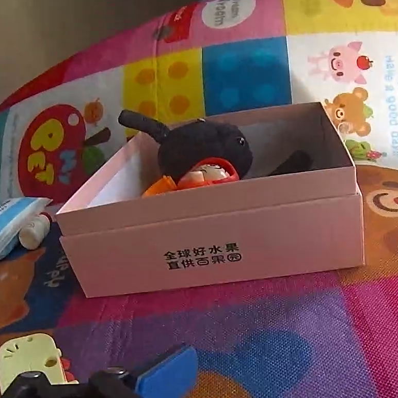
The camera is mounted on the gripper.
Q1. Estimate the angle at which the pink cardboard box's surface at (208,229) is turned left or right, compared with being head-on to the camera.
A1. left by 10 deg

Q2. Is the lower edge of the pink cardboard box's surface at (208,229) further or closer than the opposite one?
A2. further

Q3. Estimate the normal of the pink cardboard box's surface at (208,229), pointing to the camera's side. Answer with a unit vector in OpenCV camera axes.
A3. x=-0.18, y=0.38, z=-0.91

